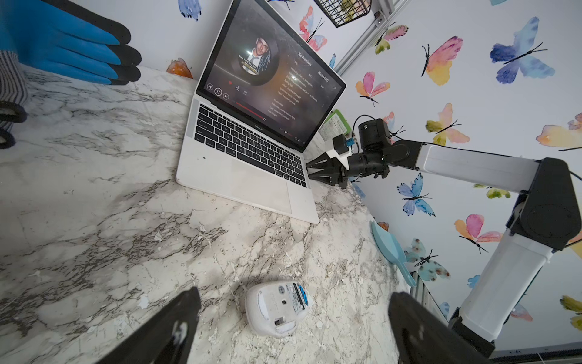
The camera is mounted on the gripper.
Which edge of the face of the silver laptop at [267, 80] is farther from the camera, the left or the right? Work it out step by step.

Normal (right, down, forward): [0.34, 0.59, -0.73]
Result: Right.

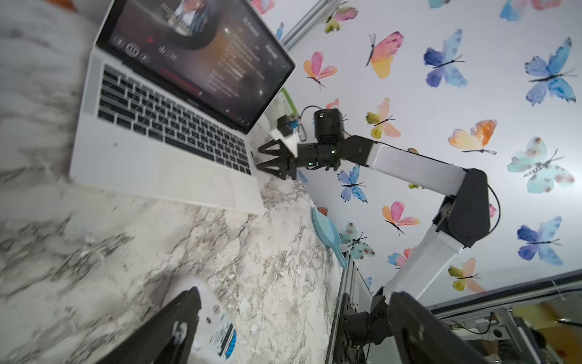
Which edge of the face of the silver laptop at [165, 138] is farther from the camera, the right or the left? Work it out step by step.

Normal (right, down, forward): [0.80, -0.44, -0.40]
Result: Right.

